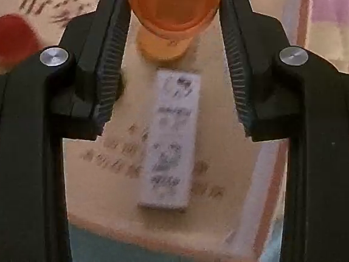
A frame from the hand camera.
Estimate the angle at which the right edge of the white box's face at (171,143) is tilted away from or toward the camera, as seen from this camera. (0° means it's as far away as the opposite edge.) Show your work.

Normal (right, down, forward): x=-0.01, y=-0.12, z=-0.99
Result: 1 degree toward the camera.

